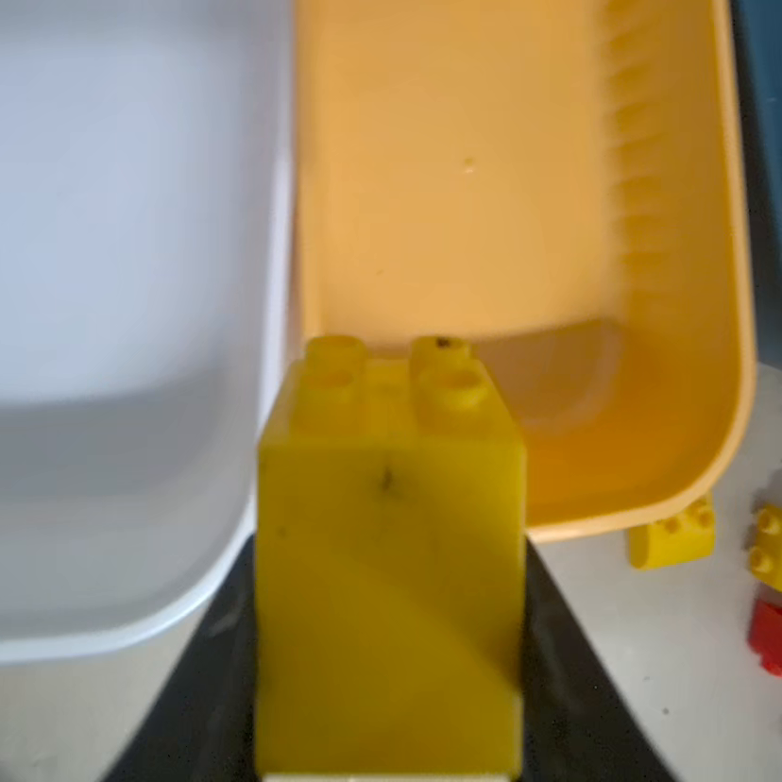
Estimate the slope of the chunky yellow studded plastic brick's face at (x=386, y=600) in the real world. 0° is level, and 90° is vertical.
12 deg

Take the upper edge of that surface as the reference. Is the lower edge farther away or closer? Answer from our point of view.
farther away

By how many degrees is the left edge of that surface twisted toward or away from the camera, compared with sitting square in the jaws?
toward by 1 deg

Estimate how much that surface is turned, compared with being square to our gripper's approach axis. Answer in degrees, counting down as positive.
-27

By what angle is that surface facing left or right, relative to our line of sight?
right by 2 deg

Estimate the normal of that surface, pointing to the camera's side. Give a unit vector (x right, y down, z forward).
[0.04, 0.28, -0.96]

